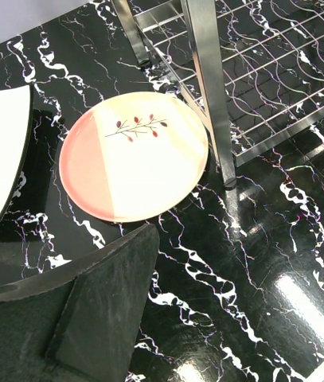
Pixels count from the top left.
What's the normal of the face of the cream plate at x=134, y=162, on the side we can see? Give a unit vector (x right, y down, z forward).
(-0.24, -0.38, -0.89)
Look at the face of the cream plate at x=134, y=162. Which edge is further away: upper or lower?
the upper edge
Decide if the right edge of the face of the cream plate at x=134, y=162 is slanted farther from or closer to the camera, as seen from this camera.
closer to the camera
